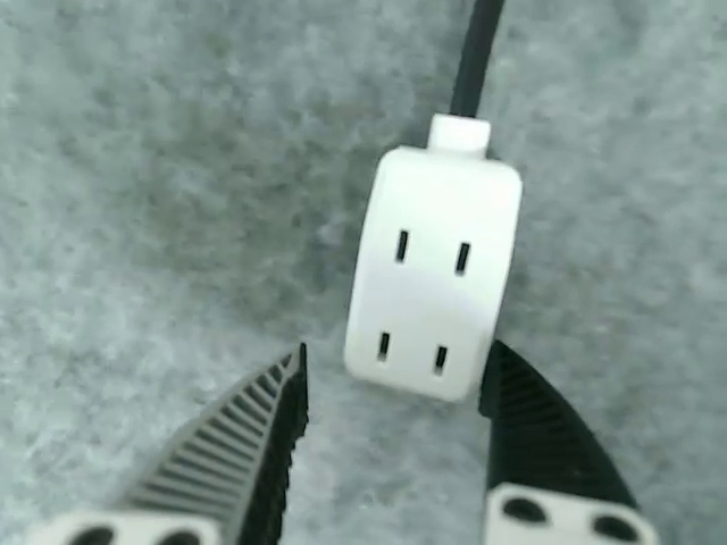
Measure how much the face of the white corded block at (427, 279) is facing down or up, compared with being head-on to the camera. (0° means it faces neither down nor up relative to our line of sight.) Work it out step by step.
Normal (right, down, forward): x=-0.17, y=0.26, z=-0.95
Result: 16° down

